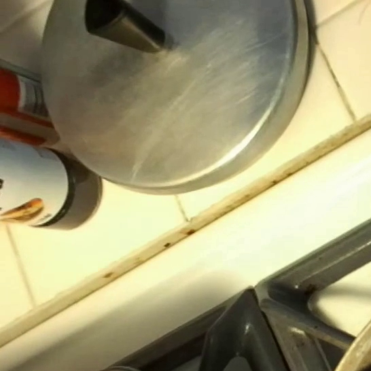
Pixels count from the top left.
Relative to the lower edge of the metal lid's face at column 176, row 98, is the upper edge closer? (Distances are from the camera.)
Nope.
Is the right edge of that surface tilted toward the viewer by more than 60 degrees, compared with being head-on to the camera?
Nope.
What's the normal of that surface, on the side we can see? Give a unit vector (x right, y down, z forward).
(-0.61, -0.13, -0.78)
